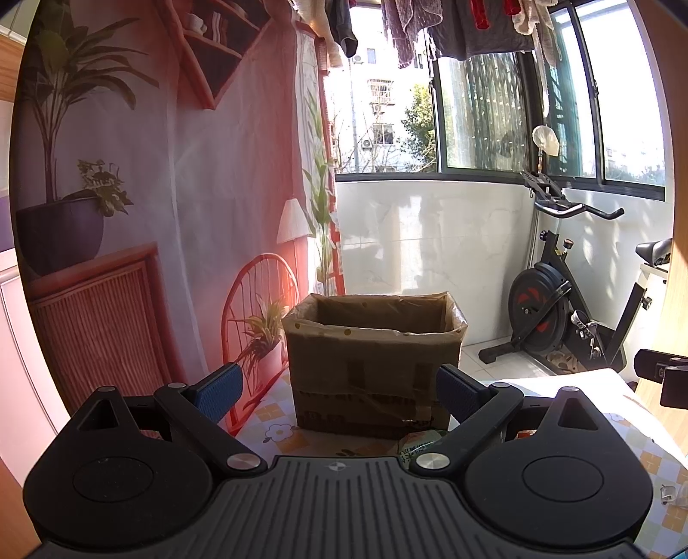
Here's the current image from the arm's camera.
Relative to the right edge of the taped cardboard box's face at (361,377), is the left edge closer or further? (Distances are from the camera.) Further
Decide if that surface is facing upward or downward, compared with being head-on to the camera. Downward
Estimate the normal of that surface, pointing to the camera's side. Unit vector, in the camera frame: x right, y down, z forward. [-0.22, 0.27, -0.94]
